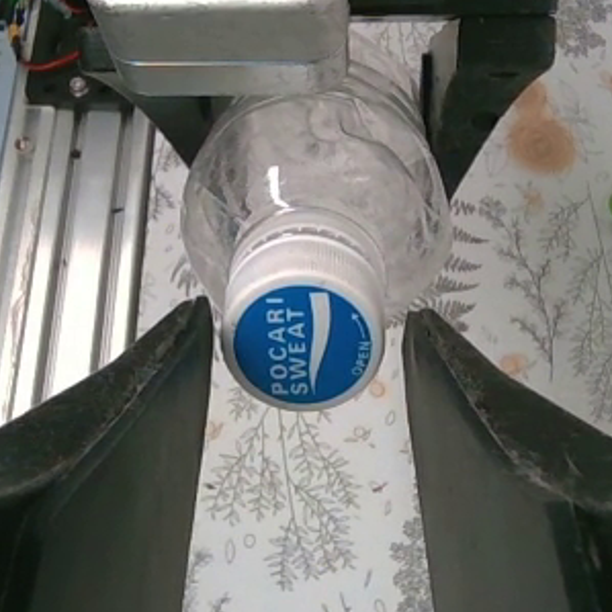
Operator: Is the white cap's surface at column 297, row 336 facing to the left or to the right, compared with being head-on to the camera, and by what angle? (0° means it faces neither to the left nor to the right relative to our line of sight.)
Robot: 2 deg to the left
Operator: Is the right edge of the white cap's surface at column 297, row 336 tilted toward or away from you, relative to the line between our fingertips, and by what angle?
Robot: 0 deg
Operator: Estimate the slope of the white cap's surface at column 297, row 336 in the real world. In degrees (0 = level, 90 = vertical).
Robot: 48 deg
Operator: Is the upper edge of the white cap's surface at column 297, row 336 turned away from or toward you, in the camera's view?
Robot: toward me
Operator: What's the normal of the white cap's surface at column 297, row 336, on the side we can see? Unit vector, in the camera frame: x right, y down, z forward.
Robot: (-0.02, 0.48, -0.88)
